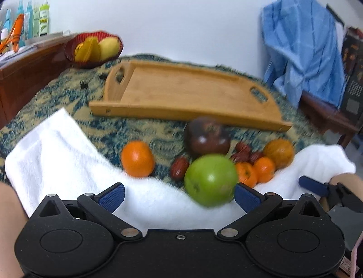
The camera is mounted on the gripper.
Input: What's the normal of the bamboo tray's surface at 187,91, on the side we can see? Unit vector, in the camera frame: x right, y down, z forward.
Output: [0.17, -0.75, -0.63]
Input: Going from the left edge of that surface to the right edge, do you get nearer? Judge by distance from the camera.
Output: No
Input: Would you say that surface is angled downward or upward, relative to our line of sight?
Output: Upward
